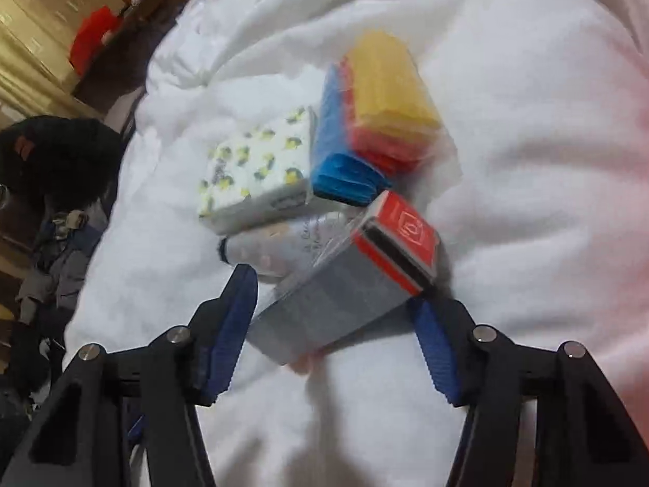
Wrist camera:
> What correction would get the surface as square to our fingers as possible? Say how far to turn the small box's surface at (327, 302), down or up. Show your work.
Normal (right, down, forward): x=-0.33, y=0.51, z=-0.79
Fingers: x=0.01, y=-0.42, z=0.91
Result: turn it up by 8°
